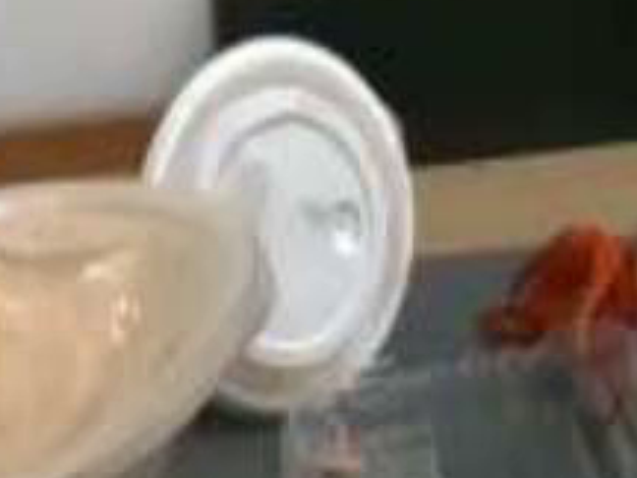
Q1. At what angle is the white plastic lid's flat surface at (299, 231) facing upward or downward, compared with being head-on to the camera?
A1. 5 degrees up

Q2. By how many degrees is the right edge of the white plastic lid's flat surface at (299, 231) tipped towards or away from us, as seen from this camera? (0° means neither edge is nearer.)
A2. 15 degrees away

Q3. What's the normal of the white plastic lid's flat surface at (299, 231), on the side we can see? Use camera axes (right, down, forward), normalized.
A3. x=0.27, y=-0.08, z=-0.96

